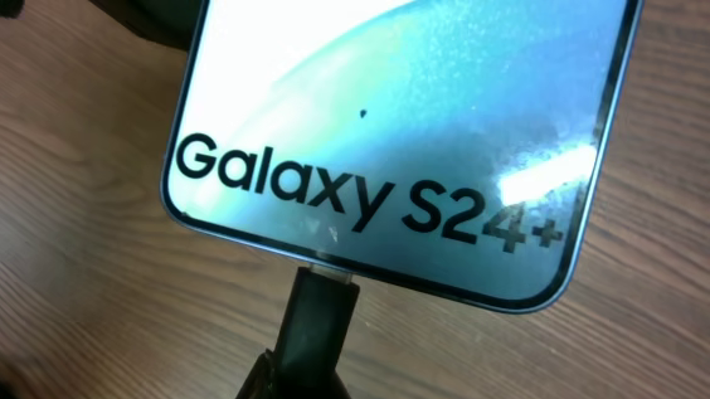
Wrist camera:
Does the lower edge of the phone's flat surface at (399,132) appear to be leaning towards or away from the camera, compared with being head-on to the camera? towards
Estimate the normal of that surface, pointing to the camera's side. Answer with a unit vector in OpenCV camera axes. x=-0.10, y=-0.10, z=-0.99
